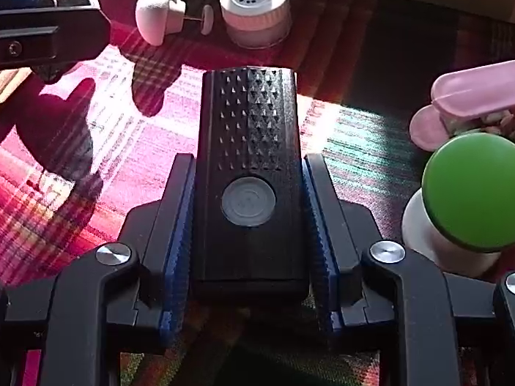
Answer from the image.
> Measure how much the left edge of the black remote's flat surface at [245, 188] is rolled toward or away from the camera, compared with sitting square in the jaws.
away by 4 degrees
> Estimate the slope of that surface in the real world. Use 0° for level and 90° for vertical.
7 degrees
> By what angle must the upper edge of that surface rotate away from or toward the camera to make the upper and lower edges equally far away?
turn it toward the camera by 19 degrees
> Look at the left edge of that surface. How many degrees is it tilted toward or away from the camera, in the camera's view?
away by 3 degrees
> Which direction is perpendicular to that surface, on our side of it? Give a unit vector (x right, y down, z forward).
x=-0.03, y=-0.32, z=-0.95
